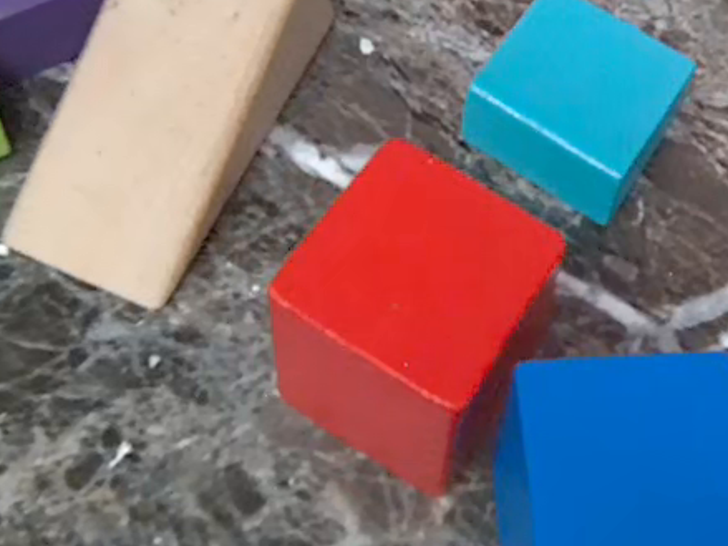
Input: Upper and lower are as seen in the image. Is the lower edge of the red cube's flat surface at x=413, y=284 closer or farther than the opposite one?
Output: closer
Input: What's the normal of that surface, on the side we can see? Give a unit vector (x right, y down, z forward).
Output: [0.00, -0.49, -0.87]
